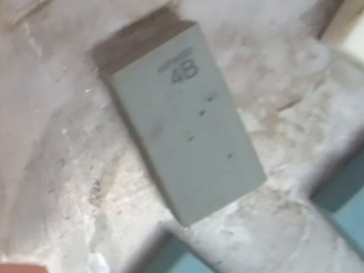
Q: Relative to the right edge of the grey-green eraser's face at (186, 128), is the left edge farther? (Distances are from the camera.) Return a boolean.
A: False
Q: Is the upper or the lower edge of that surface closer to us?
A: Upper
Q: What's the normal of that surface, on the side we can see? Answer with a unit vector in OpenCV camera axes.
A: [0.37, 0.31, -0.87]
